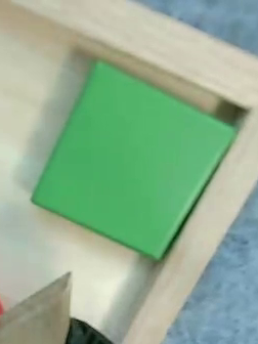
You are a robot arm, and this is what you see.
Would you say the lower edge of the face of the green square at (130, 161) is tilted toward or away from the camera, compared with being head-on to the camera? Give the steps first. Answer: Normal (right, down, forward): (0.10, 0.16, -0.98)
Result: Away from the camera.
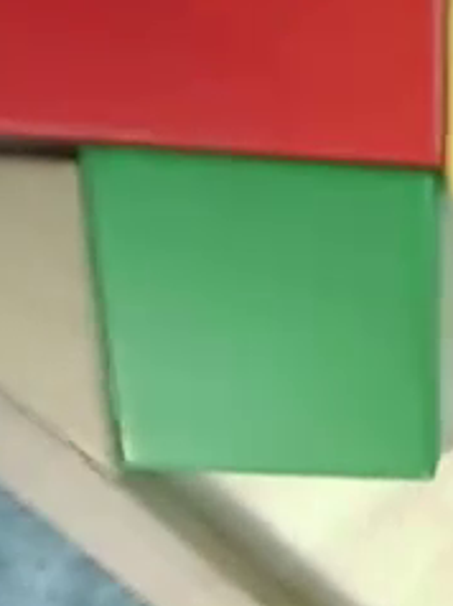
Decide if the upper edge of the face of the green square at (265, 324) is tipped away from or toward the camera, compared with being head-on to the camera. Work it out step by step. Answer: Normal (right, down, forward): (-0.22, 0.23, -0.95)
Result: Toward the camera.
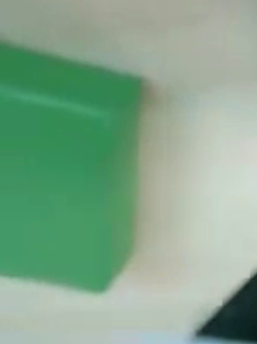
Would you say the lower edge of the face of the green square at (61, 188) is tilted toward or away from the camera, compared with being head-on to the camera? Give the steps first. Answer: Normal (right, down, forward): (-0.40, 0.64, -0.66)
Result: Away from the camera.
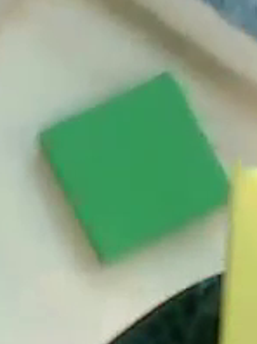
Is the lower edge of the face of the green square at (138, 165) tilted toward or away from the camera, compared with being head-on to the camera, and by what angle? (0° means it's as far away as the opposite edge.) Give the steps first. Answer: Normal (right, down, forward): (-0.05, -0.20, -0.98)
Result: 12 degrees toward the camera.
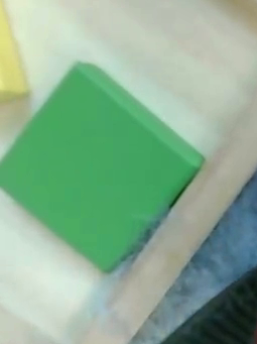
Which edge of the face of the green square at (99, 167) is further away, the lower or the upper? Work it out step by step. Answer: Normal (right, down, forward): (-0.43, 0.16, -0.89)
Result: The lower edge.
